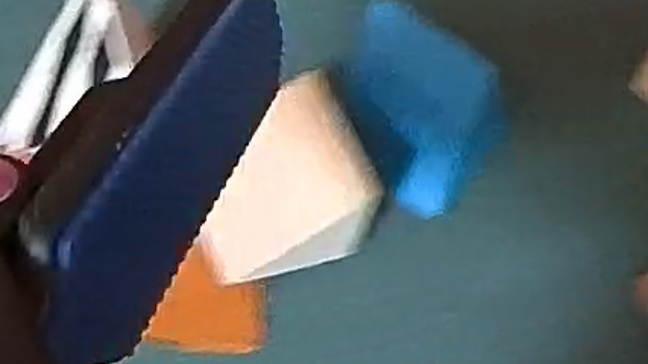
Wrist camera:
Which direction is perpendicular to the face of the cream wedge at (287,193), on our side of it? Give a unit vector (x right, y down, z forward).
x=-0.52, y=-0.11, z=-0.85

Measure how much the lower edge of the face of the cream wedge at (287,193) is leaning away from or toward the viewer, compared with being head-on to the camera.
7 deg toward

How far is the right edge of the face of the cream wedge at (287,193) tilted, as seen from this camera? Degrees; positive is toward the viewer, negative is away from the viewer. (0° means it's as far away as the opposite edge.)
34

